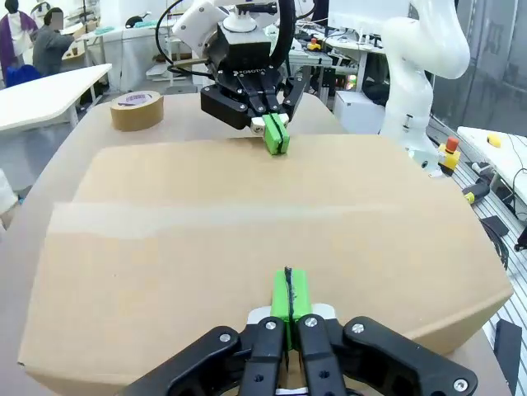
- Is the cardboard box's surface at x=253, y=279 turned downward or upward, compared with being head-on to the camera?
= Up
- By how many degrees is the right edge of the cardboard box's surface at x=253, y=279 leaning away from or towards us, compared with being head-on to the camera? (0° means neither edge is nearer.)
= 1° away
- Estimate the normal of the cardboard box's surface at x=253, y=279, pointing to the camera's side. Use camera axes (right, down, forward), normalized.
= x=0.04, y=-0.81, z=-0.58
